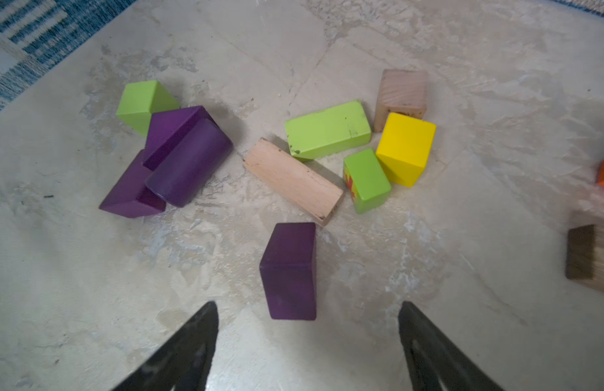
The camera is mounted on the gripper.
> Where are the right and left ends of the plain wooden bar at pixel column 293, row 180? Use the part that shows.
column 335, row 210 and column 249, row 149
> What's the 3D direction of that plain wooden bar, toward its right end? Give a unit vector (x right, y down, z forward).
[0.79, 0.53, -0.31]
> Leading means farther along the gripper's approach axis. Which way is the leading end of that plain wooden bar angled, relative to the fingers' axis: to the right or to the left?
left
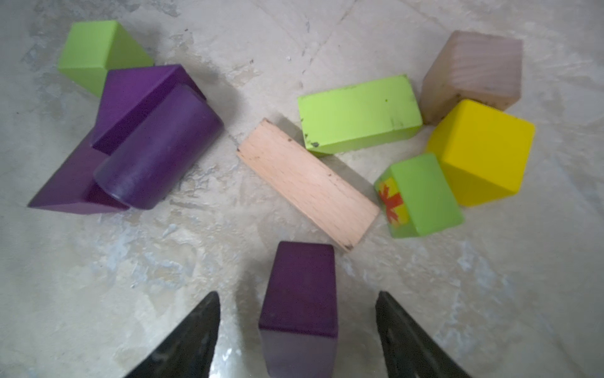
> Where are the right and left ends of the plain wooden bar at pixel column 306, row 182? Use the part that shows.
column 365, row 232 and column 248, row 133
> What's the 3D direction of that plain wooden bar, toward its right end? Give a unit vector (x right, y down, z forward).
[0.76, 0.61, -0.21]
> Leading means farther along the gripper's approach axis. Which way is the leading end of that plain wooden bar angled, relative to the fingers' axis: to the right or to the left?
left
